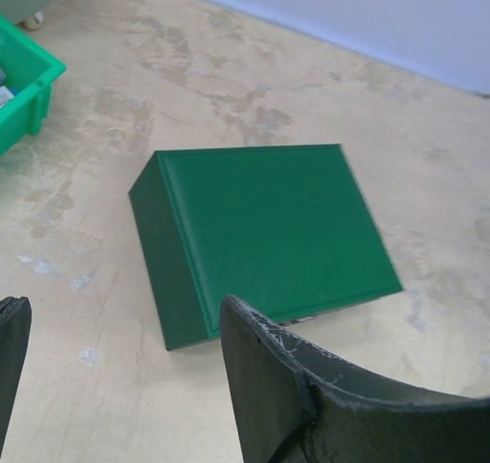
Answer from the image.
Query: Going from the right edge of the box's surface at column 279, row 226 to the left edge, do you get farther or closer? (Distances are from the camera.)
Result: closer
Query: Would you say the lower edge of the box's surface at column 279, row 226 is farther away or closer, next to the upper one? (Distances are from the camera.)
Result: closer
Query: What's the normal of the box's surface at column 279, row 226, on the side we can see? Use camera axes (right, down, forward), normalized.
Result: x=0.51, y=-0.38, z=-0.78
